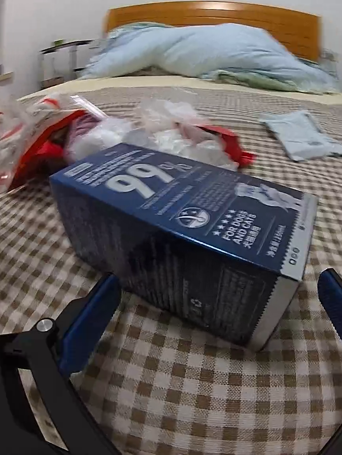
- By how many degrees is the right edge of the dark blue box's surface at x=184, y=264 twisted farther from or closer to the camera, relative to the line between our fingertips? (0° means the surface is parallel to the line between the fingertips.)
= Closer to the camera by 24°
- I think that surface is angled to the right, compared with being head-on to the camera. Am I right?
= No
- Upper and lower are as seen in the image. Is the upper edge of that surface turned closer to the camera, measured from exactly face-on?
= Yes
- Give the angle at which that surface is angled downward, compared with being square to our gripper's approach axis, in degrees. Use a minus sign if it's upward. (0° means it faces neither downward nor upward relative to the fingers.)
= 15
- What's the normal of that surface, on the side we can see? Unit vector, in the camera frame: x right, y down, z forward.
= (-0.55, 0.52, -0.65)
